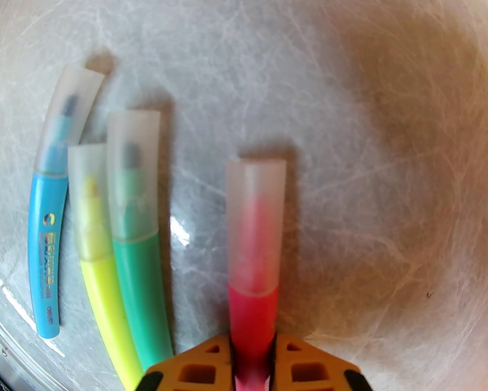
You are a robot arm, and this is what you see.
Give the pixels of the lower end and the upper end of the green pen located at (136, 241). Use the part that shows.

(158, 368) and (135, 110)

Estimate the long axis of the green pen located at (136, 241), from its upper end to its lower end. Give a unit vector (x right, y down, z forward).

(-0.05, 0.98, 0.19)

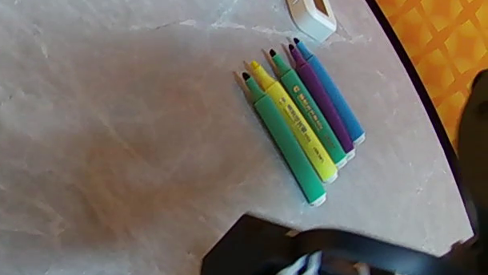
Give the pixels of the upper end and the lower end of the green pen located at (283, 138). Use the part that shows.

(242, 73) and (320, 203)

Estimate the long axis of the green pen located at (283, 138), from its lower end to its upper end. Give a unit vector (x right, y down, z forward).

(-0.55, -0.83, 0.07)

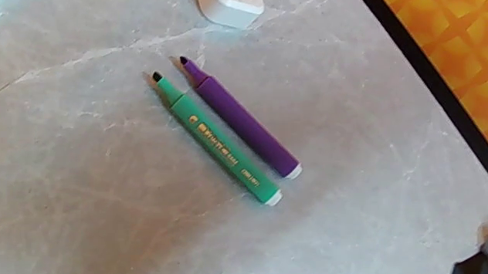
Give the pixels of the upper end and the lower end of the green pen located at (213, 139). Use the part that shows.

(152, 74) and (276, 202)

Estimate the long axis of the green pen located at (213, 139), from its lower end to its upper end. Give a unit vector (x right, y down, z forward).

(-0.70, -0.71, -0.03)

